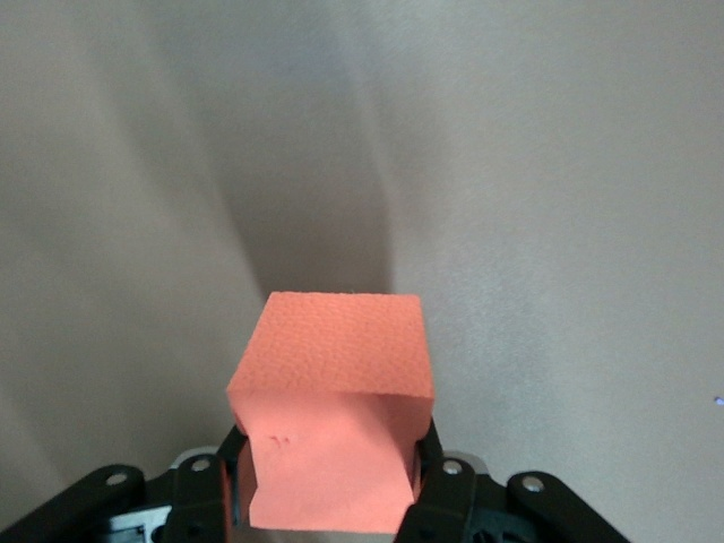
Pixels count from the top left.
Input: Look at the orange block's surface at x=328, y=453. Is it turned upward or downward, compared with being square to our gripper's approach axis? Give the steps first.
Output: Normal (right, down, forward): (-0.05, 0.40, -0.92)
Fingers: (0.01, -0.08, 1.00)
Result: down
